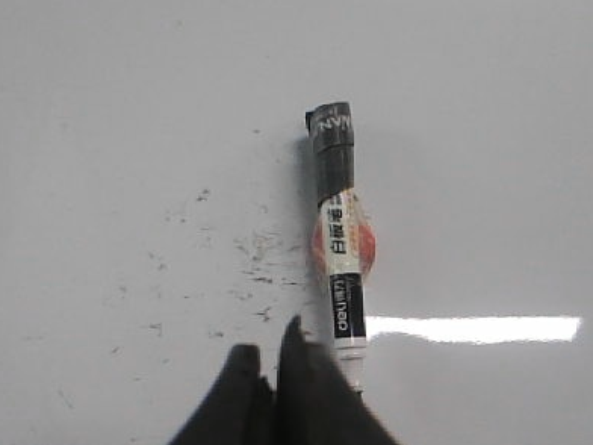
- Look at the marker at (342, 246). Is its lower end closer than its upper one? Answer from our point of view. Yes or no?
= Yes
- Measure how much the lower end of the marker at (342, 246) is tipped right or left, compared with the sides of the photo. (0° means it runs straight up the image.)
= 5 degrees right
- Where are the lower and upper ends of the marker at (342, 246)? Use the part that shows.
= (355, 391) and (329, 103)
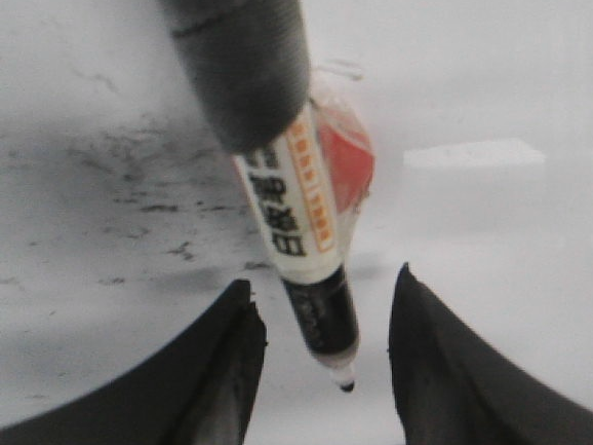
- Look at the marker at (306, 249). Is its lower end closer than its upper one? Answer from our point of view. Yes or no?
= No
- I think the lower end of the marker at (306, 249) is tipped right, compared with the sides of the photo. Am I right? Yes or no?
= Yes
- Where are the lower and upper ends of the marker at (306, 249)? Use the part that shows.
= (348, 391) and (265, 114)
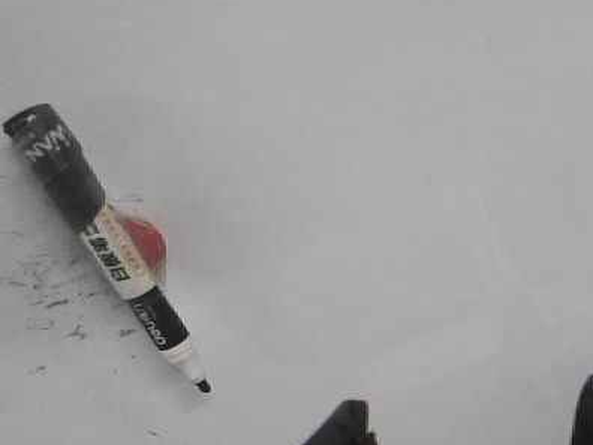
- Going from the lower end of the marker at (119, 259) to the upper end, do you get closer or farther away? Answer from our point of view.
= Closer
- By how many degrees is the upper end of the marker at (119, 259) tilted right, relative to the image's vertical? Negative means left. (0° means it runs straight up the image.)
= -34
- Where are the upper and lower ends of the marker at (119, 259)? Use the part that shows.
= (21, 111) and (207, 392)
